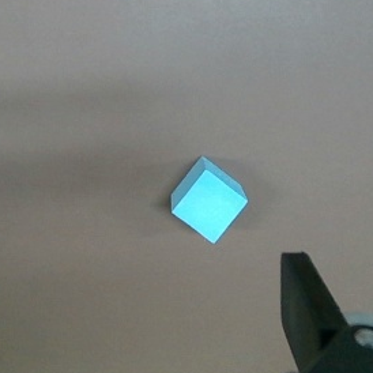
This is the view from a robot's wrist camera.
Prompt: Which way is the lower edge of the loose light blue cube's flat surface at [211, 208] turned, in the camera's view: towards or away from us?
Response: away

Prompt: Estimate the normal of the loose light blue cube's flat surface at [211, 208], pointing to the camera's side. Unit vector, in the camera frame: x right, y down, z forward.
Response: (0.03, 0.30, -0.95)

